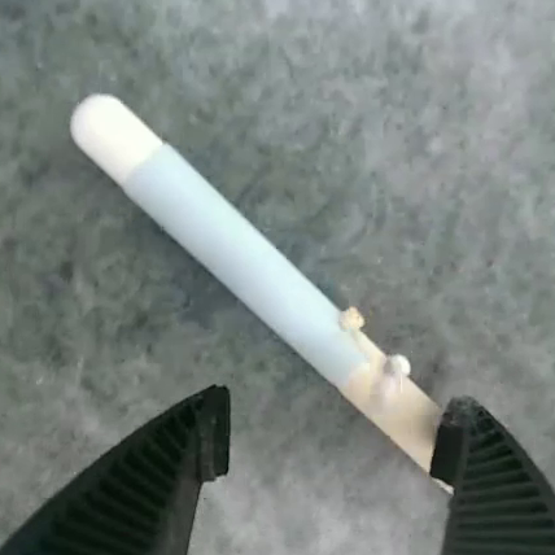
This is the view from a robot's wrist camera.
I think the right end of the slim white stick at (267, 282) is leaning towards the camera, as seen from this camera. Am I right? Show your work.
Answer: Ends: right (445, 454); left (80, 103)
Axis, left to right (right, down, forward): [0.70, 0.68, 0.20]
Result: no
